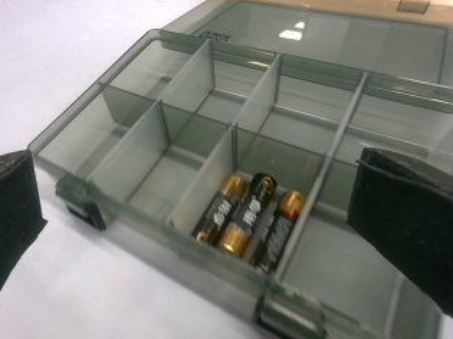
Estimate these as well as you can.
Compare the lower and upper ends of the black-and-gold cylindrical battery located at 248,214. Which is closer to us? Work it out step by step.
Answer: Ends: upper 267,174; lower 229,253
Axis, lower to upper (right, down, forward): (0.41, -0.73, 0.55)
Result: lower
